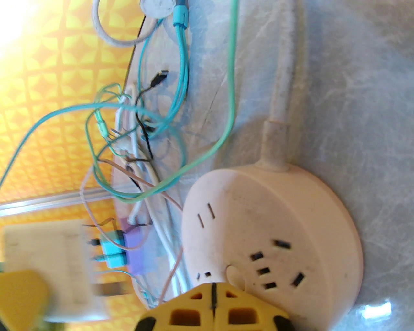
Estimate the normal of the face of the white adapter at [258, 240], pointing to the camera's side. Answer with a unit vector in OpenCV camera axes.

[-0.83, 0.09, -0.55]

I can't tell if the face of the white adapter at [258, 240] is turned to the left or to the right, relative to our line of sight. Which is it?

To the left.

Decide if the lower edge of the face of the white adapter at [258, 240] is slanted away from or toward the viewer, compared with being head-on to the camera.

Away from the viewer.

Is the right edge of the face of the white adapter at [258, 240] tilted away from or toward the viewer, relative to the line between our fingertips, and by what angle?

55 degrees toward the viewer.

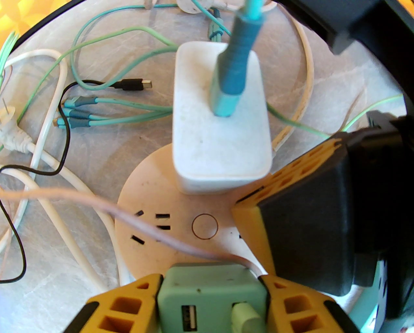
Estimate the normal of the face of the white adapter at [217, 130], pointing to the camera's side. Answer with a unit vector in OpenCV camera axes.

[0.12, -0.19, -0.97]

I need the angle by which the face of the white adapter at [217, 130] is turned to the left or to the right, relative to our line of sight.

10 degrees to the right.

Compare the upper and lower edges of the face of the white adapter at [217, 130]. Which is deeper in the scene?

The upper edge.

